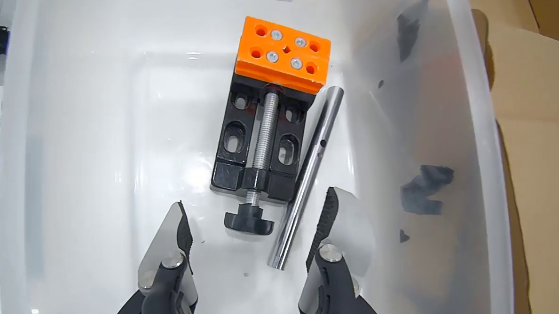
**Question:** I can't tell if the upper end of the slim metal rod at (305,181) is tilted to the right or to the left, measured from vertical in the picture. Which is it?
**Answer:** To the right.

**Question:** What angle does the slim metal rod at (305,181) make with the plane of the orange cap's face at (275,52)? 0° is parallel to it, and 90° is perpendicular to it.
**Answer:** 1°.

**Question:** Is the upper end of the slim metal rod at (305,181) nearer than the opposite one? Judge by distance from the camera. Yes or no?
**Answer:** No.

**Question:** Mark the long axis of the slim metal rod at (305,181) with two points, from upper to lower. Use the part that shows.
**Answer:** (337,86) and (274,268)

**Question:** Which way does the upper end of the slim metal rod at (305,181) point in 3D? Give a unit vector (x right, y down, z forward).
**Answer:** (0.33, -0.90, 0.27)

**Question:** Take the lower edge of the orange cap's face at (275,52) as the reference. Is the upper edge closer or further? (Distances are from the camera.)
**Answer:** Further.

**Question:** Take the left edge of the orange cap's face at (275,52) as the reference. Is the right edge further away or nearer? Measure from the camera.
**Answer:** Further away.

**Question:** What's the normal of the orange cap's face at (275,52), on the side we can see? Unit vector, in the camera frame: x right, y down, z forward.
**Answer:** (0.20, -0.20, -0.96)

